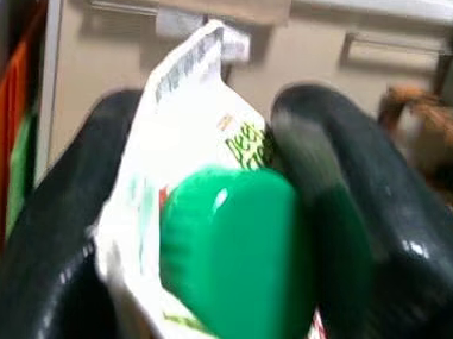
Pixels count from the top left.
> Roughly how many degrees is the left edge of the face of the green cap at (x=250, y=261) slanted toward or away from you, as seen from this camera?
Toward by 30°
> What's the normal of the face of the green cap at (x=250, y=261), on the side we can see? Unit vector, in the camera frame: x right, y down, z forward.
(0.45, 0.00, -0.89)
